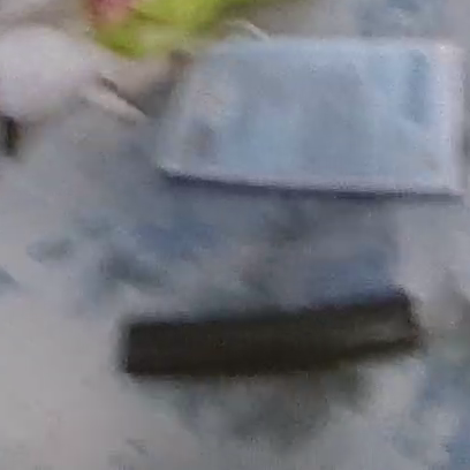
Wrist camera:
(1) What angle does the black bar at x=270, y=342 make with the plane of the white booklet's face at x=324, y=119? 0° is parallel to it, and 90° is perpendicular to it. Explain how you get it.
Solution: Ends: left x=119, y=349; right x=419, y=319
Axis, right to left (right, down, forward): [-0.99, 0.10, 0.13]
Other normal: [-0.15, -0.28, -0.95]
Result: 0°
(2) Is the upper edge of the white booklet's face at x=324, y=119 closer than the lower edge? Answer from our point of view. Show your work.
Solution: Normal (right, down, forward): [-0.15, -0.28, -0.95]
Result: no
